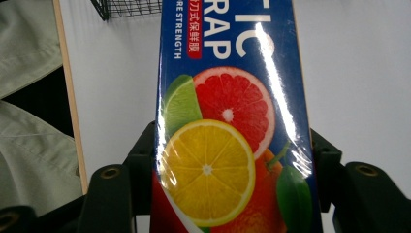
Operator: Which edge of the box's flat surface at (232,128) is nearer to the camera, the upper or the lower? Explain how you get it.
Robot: Normal (right, down, forward): x=-0.01, y=-0.24, z=-0.97
Result: lower
